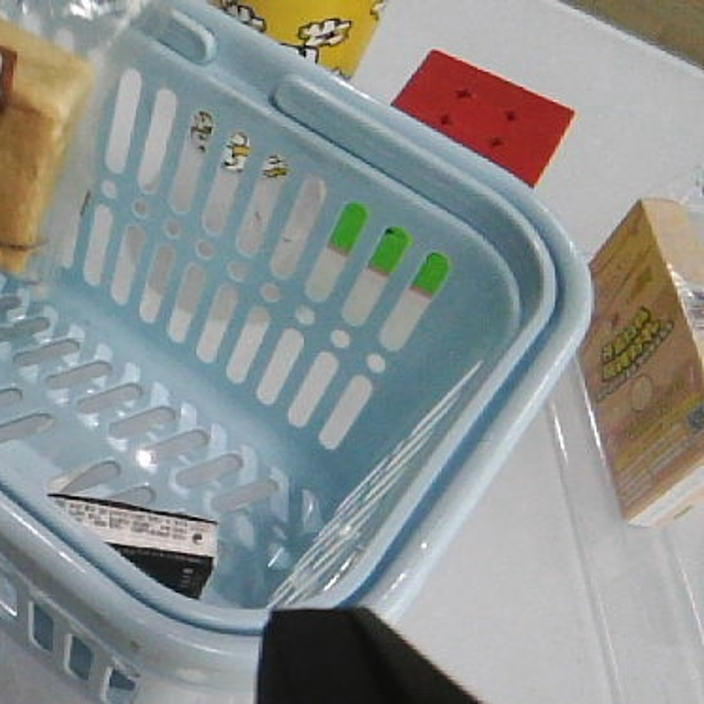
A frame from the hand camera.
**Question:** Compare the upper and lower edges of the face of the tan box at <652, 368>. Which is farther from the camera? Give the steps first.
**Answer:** Normal (right, down, forward): [-0.94, -0.14, -0.32]
Result: Upper

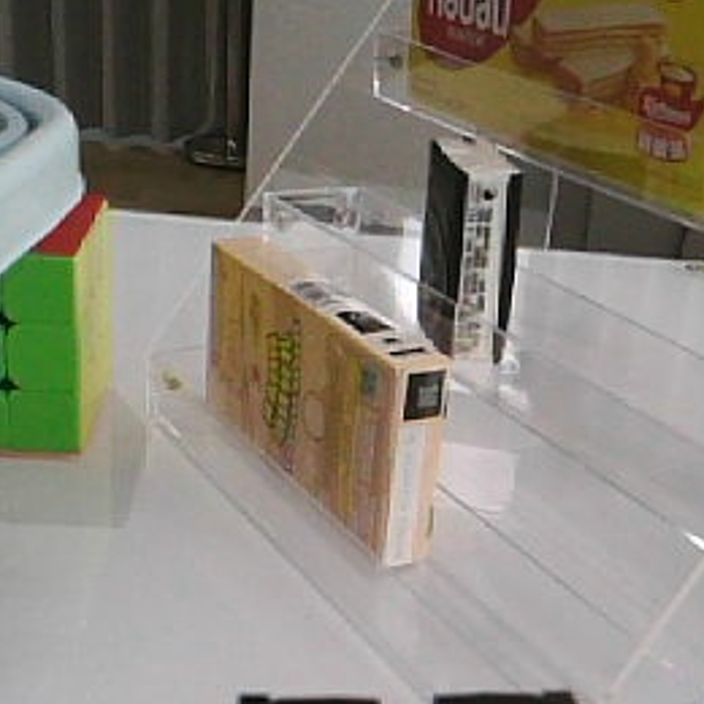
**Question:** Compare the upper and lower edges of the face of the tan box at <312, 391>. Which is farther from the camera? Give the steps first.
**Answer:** Normal (right, down, forward): [-0.86, 0.12, -0.50]
Result: Lower

